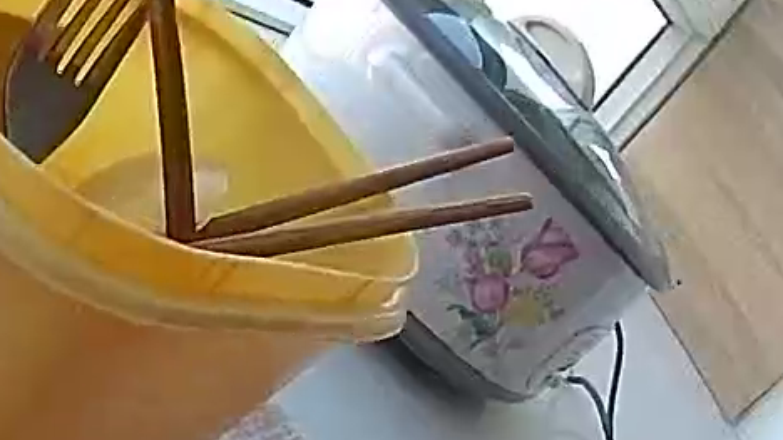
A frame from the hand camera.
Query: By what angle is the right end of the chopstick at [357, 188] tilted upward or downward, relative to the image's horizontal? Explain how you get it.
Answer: Ends: right [514, 143]; left [197, 235]
Result: 16 deg up
